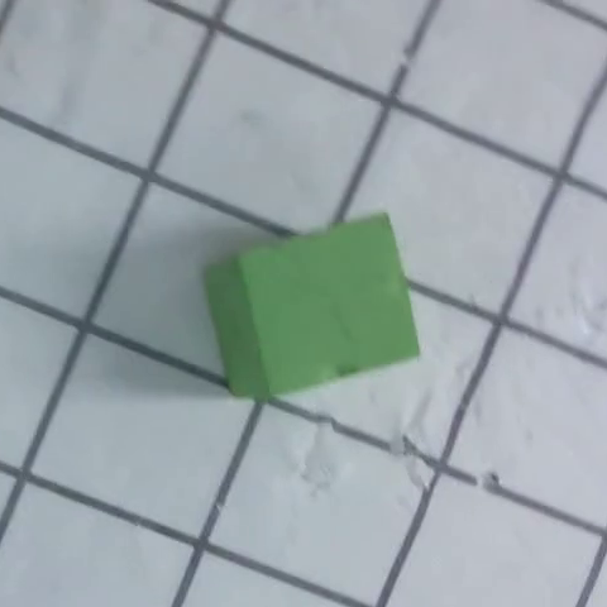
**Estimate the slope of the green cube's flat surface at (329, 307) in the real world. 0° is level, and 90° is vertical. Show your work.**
Normal (right, down, forward): (0.31, -0.11, -0.94)
Up: (0.31, -0.14, -0.94)
Result: 2°.

